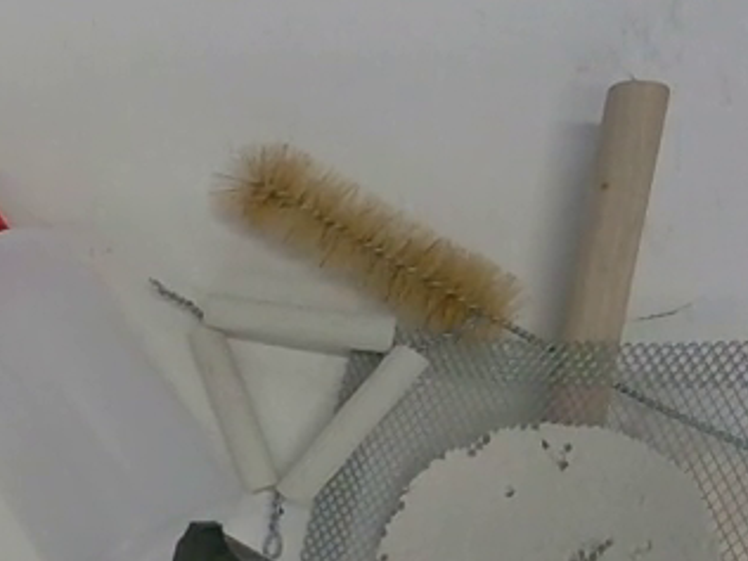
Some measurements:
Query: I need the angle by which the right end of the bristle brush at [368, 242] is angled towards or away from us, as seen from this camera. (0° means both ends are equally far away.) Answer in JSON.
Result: {"direction": "towards", "degrees": 9}
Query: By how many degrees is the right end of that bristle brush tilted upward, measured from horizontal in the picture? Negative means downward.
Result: -31
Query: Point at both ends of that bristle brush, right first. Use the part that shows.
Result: [507, 326] and [239, 164]
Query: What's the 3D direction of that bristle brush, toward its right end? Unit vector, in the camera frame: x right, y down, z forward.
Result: (0.82, 0.56, -0.13)
